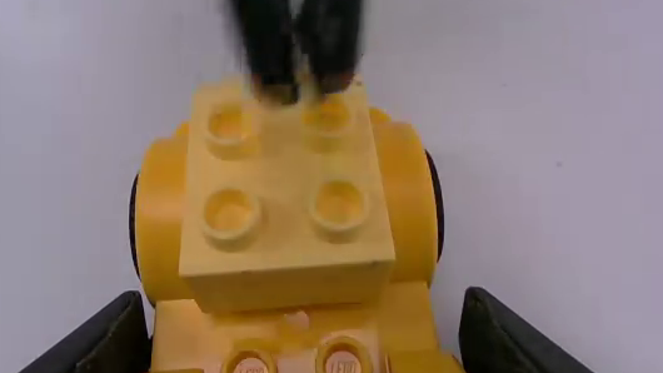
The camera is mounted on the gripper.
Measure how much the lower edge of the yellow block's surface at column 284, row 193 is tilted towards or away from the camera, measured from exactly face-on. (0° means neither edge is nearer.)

21° towards the camera.

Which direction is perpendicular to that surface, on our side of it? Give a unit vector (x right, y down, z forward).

(0.01, -0.38, -0.93)

